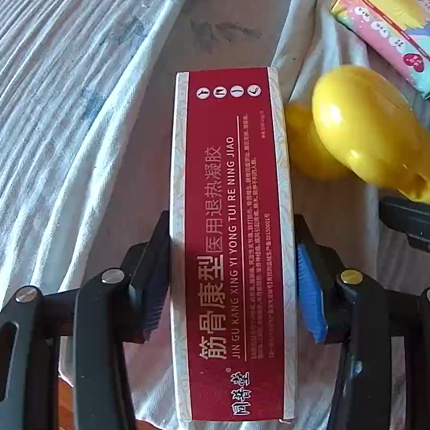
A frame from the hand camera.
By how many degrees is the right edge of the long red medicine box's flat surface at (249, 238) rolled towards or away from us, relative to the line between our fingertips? 2° towards us.
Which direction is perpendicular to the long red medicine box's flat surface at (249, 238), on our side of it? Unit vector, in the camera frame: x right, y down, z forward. (-0.07, -0.16, -0.99)
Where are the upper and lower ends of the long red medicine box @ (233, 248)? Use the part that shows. (228, 68) and (237, 422)
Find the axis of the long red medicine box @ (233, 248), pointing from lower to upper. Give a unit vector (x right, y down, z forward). (-0.01, -0.99, 0.16)
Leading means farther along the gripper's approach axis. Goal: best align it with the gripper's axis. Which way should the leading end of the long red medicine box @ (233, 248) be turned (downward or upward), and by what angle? Turn it 52° downward.
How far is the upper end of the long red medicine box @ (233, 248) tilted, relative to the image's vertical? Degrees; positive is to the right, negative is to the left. -1
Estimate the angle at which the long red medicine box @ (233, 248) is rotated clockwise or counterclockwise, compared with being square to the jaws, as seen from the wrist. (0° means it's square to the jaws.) 2° counterclockwise.
